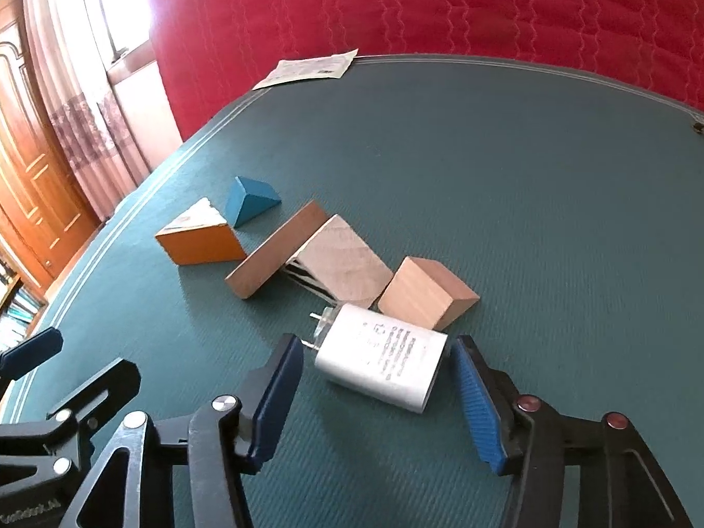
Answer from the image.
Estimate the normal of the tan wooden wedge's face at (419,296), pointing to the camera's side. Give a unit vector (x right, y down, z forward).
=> (-0.71, -0.08, -0.70)
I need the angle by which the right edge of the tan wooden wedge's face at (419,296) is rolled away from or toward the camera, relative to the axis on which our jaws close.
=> 42° toward
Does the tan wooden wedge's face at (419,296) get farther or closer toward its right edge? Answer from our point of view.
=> closer
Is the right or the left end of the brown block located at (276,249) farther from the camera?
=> right
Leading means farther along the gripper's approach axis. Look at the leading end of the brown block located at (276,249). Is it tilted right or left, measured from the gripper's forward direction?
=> right
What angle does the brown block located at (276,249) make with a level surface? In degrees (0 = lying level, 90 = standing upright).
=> 1°
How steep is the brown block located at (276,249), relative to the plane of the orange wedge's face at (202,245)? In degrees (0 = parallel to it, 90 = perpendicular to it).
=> 54°
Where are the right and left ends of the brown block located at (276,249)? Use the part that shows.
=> (321,207) and (233,293)
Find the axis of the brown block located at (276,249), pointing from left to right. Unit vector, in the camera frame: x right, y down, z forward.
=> (0.61, -0.69, 0.39)
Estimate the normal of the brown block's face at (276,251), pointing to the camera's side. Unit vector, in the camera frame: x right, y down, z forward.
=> (0.37, -0.18, -0.91)
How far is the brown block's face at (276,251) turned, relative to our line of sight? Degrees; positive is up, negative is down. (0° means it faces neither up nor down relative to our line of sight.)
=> 13
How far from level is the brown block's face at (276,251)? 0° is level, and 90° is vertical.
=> 43°
